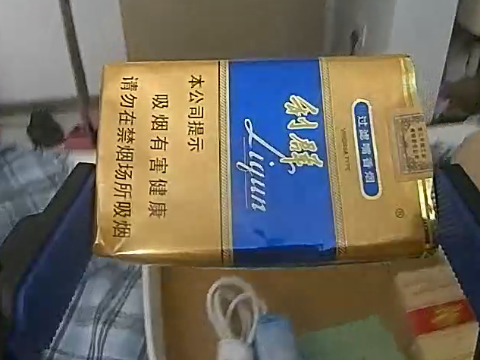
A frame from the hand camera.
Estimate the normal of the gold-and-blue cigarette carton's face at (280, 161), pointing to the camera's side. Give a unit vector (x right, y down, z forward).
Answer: [-0.01, -0.28, -0.96]
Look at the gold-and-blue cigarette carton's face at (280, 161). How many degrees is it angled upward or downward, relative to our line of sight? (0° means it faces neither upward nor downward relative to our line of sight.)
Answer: Upward by 18°.
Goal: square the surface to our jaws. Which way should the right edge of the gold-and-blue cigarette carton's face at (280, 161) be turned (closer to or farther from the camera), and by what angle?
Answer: Turn it closer to the camera by 2°.
